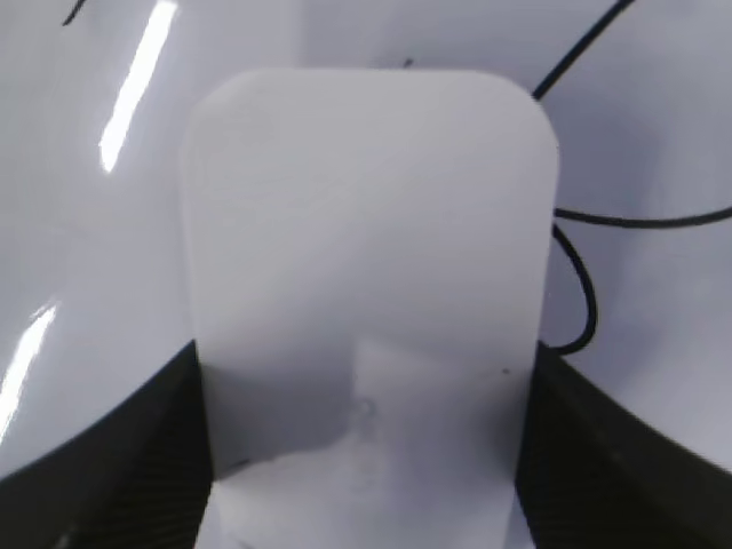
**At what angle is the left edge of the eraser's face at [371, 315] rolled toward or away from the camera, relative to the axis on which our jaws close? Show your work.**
Normal (right, down, forward): (-0.03, 0.33, -0.94)
Line between the fingertips: (1.00, -0.01, 0.02)
Result: 3 degrees away from the camera

